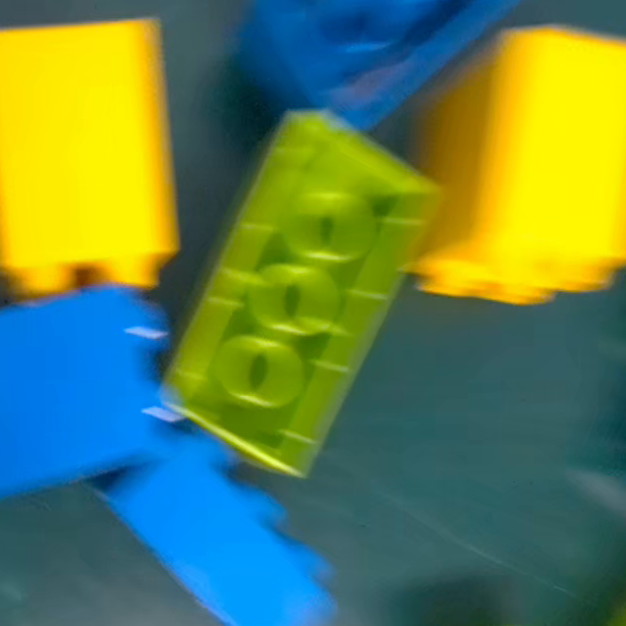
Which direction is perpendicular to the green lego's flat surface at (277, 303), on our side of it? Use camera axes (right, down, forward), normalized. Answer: [0.41, -0.13, -0.90]
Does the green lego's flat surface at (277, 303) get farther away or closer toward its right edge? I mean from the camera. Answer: Farther away
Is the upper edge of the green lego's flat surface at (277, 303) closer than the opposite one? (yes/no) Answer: No
